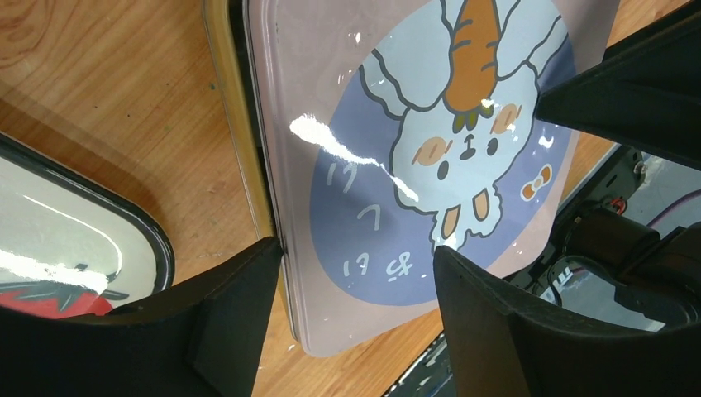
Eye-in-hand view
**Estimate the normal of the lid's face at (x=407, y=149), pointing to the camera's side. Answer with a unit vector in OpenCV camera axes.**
x=0.45, y=0.45, z=-0.77

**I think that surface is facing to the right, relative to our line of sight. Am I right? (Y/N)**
Y

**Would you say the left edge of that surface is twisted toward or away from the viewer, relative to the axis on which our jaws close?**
Toward the viewer.

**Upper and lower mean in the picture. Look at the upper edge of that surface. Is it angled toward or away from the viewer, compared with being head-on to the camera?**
Toward the viewer.

